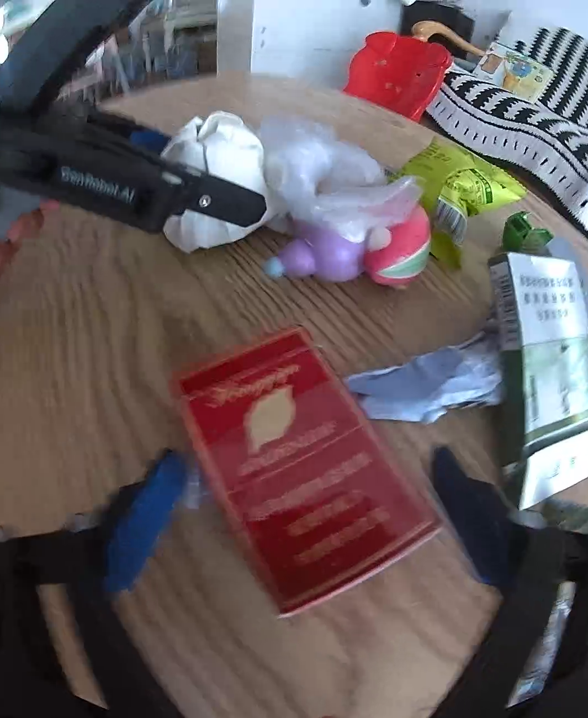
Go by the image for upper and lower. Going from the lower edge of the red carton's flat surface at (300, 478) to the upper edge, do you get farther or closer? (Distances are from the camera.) Farther.
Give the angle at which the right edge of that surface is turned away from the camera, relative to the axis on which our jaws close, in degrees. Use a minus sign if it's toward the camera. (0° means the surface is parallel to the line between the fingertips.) 0
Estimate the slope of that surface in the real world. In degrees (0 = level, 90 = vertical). 2°.
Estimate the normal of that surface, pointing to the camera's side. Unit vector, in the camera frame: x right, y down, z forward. [-0.03, -0.53, -0.85]
